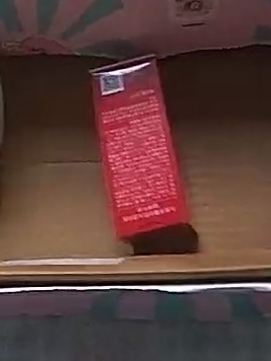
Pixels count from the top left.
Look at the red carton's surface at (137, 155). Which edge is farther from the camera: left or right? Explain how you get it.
Normal (right, down, forward): [-0.22, -0.24, -0.95]
Result: The left edge
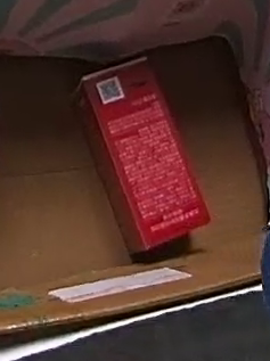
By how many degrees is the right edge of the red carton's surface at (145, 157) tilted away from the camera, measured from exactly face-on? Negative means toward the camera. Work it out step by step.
Normal (right, down, forward): [0.23, -0.16, -0.96]
Result: 14
